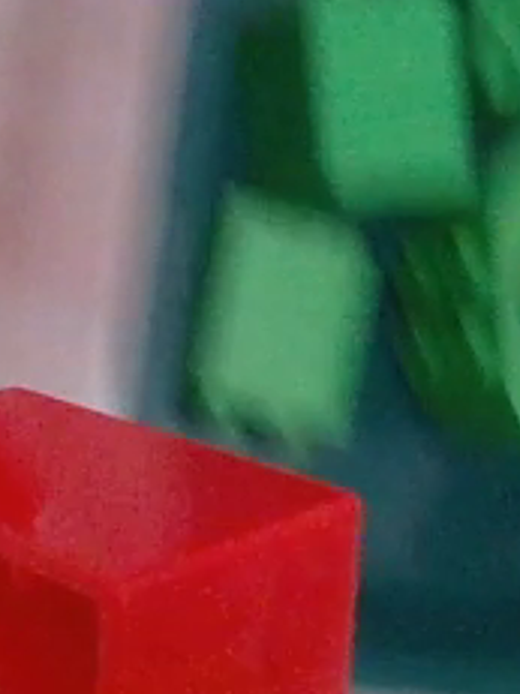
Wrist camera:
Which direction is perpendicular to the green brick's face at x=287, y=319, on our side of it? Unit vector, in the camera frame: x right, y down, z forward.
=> (0.50, -0.01, -0.87)
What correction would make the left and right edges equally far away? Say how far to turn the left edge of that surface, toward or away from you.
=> Turn it 31 degrees away from me.
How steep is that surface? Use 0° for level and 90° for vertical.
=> 2 degrees.
